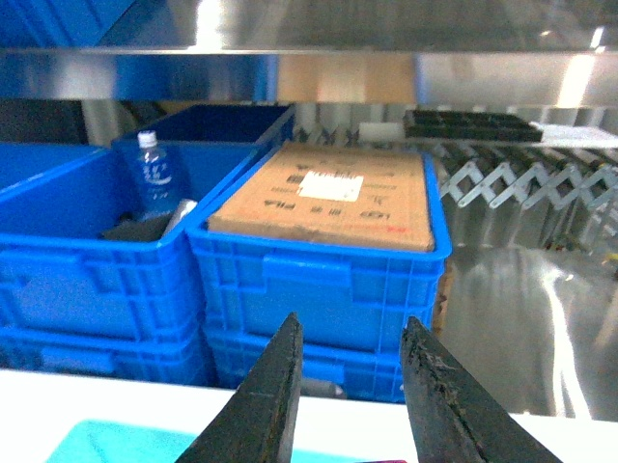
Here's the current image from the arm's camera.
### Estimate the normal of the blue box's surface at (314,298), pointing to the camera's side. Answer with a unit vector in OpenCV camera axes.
(-0.19, 0.47, -0.86)

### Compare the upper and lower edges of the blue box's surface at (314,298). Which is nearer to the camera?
the upper edge

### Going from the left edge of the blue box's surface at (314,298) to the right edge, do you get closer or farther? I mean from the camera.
closer

